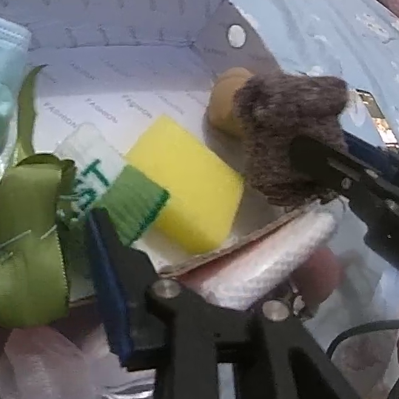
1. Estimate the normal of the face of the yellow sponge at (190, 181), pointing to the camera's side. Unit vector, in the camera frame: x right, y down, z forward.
[0.60, -0.44, -0.67]
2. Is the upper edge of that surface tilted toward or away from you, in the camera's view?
away
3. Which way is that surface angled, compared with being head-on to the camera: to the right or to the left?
right
